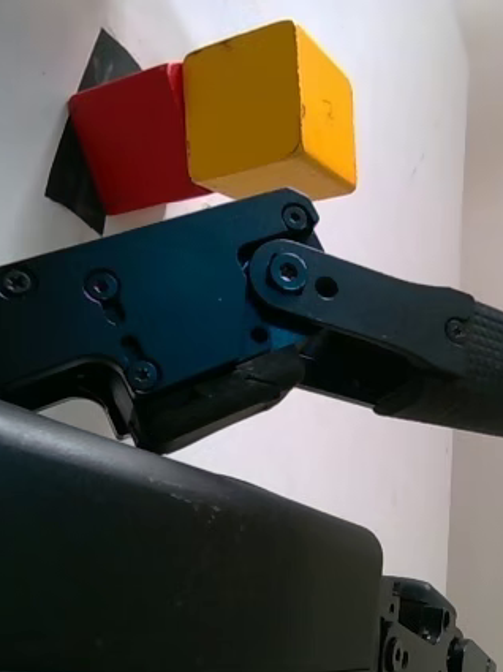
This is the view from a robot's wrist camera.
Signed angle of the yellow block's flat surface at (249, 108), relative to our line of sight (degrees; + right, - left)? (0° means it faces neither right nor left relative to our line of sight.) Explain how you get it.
Normal (right, down, forward): (-0.55, 0.01, -0.83)
Result: -35
